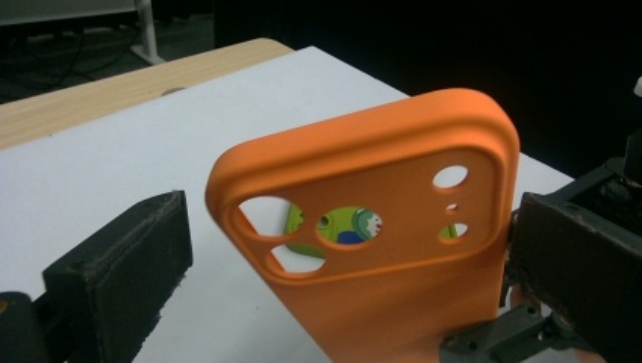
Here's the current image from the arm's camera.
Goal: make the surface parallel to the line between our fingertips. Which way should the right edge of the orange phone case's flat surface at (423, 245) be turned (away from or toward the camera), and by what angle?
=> turn it 2 degrees toward the camera
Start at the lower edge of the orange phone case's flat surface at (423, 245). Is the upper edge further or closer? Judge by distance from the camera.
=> closer
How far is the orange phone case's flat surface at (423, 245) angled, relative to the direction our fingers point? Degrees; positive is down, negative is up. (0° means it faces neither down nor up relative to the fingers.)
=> 22
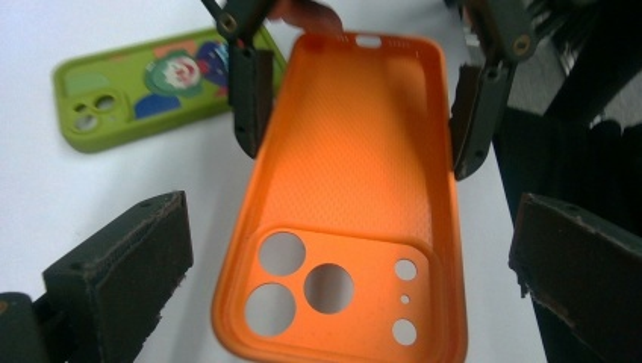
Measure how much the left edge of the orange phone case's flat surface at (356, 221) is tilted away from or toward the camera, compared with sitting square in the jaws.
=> 1 degree away from the camera
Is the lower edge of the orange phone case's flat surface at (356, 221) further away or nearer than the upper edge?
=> nearer
